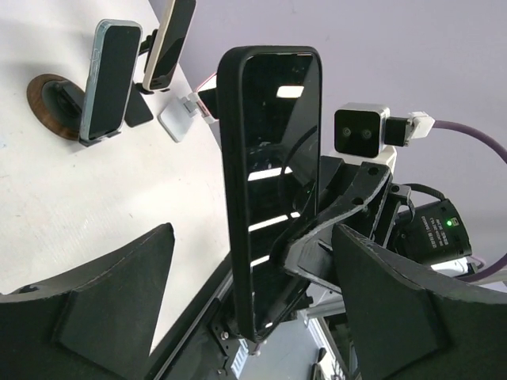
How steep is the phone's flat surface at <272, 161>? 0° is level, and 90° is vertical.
36°
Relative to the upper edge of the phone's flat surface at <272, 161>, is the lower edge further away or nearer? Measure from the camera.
Further away
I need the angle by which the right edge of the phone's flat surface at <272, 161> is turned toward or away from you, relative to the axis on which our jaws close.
Away from me by 50°
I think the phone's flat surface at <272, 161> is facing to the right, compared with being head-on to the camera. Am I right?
Yes
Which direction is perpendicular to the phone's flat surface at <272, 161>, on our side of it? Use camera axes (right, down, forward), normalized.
x=0.76, y=0.23, z=-0.61
